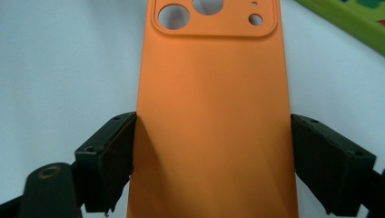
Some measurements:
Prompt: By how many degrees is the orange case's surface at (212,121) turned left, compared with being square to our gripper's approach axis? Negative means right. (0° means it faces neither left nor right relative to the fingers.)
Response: 2

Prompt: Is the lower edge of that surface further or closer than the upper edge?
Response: closer

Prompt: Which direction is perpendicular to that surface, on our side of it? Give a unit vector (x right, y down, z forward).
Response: x=-0.02, y=-0.24, z=-0.97

